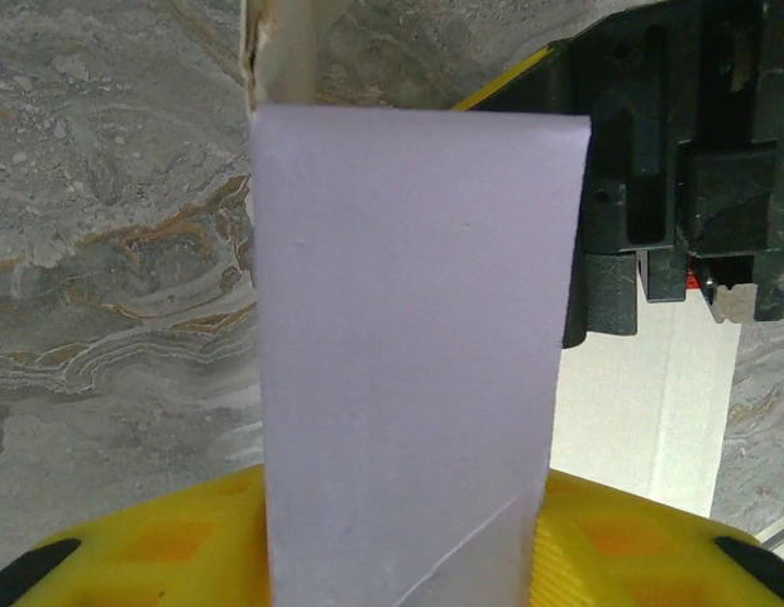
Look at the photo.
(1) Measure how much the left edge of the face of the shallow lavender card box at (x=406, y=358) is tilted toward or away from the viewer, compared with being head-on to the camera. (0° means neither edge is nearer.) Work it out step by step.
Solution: Normal (right, down, forward): [0.12, 0.23, -0.97]
Result: Toward by 9 deg
